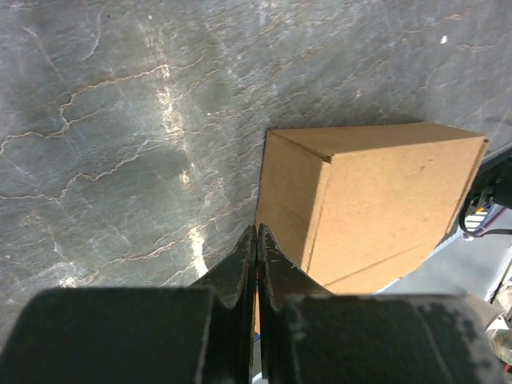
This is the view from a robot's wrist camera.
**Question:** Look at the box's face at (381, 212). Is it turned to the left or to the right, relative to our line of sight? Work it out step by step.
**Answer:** Normal (right, down, forward): [0.53, 0.41, -0.74]
Result: To the right.

